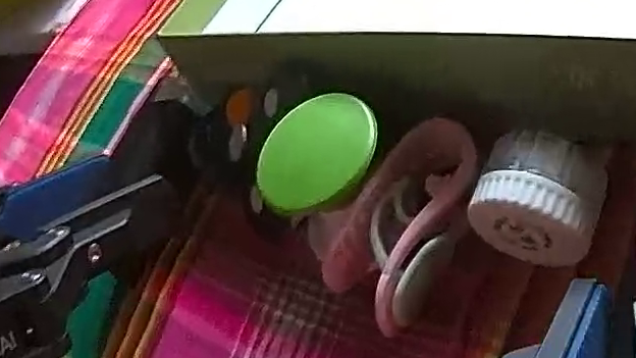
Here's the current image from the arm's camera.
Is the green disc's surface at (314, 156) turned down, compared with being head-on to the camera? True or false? false
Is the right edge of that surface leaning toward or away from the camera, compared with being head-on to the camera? toward
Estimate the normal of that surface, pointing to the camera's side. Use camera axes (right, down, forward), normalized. x=-0.49, y=-0.55, z=-0.67
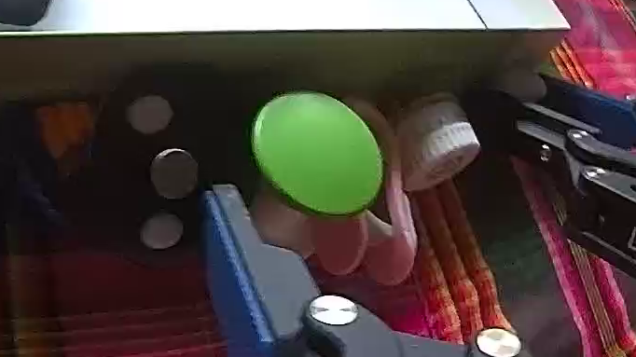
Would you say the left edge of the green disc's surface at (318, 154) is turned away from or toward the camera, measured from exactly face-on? toward
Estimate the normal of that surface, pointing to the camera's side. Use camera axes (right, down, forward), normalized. x=0.48, y=-0.46, z=-0.75
